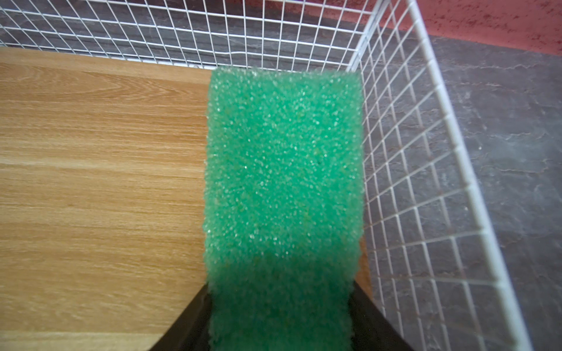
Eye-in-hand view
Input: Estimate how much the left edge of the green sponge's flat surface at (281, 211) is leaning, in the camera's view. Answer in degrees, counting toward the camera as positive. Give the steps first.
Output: Normal (right, down, forward): [0.01, -0.05, -1.00]
Result: 1
